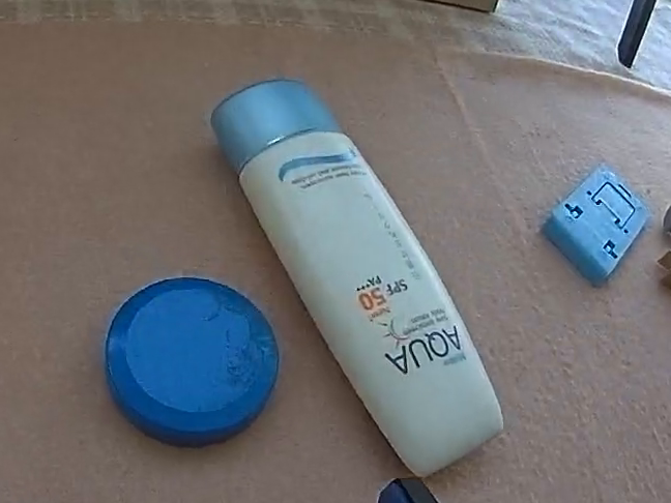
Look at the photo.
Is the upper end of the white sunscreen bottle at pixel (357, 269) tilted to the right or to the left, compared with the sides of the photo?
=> Left.
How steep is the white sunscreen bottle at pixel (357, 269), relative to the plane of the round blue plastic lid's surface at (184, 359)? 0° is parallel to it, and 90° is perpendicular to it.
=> 3 deg.
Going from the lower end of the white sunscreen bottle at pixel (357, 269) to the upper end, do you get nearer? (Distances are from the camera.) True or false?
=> False.
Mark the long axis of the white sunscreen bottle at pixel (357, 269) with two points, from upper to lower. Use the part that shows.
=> (246, 85) and (456, 460)
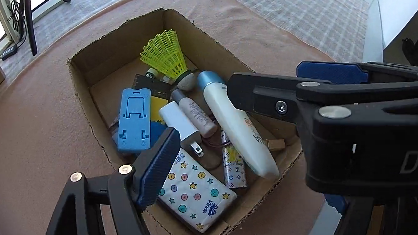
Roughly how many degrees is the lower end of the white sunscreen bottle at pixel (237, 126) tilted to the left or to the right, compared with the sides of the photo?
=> 35 deg right.
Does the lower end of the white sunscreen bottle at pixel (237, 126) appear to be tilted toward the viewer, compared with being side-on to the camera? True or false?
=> True.
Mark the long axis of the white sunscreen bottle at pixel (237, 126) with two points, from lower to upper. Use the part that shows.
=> (274, 179) and (201, 72)
